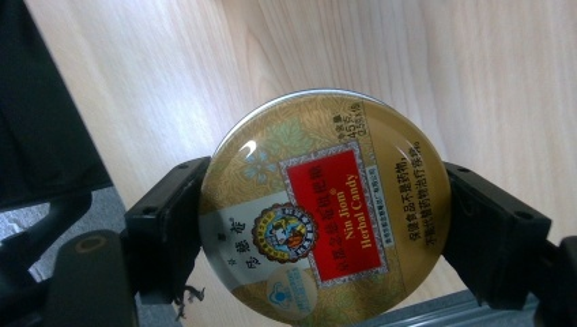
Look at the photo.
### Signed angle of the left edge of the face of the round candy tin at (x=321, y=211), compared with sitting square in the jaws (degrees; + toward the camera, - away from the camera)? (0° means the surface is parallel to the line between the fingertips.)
0

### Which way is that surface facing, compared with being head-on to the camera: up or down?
down

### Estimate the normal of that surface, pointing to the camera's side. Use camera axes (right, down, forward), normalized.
[0.01, 0.21, -0.98]

